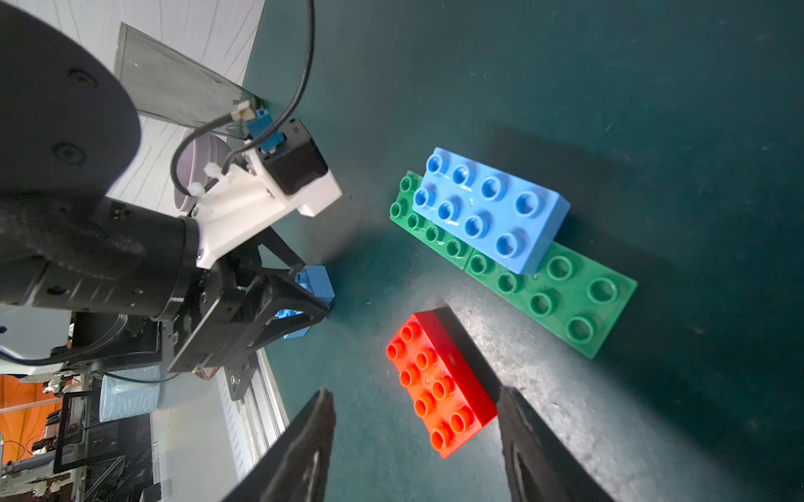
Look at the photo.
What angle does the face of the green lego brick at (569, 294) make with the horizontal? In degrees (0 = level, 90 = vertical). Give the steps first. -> Normal (right, down, forward): x=-0.58, y=-0.10, z=-0.81
Up: x=-0.64, y=-0.10, z=-0.76
Result: 4 degrees.
